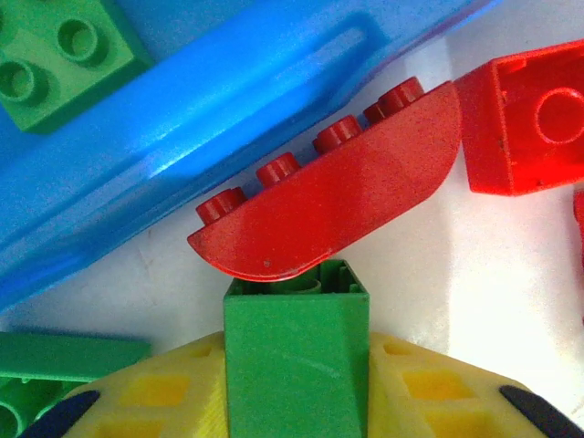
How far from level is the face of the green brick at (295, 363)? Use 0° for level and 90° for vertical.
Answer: 5°
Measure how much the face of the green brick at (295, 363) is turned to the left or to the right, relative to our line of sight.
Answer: 2° right
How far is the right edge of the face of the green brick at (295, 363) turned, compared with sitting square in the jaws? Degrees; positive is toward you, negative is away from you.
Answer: -3
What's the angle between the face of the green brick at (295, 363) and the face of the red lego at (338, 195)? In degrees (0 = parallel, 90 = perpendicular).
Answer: 5°
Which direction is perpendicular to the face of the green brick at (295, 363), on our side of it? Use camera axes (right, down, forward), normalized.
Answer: x=0.03, y=0.04, z=-1.00
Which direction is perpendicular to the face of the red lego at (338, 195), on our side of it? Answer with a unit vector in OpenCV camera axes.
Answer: x=0.02, y=0.13, z=-0.99
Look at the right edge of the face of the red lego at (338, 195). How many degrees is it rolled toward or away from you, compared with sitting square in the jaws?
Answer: 2° away
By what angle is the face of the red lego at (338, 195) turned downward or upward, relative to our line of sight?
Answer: 4° down
